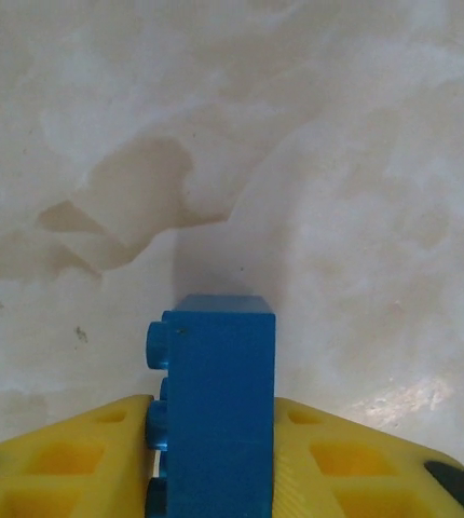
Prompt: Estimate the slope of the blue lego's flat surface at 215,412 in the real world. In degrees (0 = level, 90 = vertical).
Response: 10 degrees.

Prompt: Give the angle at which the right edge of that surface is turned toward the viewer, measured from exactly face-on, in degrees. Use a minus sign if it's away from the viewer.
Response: 2

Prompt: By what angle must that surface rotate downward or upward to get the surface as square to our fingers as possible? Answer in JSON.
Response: {"turn": "down", "degrees": 29}

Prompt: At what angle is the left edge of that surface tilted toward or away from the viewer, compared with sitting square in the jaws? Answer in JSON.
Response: {"direction": "away", "degrees": 3}

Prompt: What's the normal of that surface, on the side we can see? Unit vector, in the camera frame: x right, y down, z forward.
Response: [0.01, -0.06, -1.00]

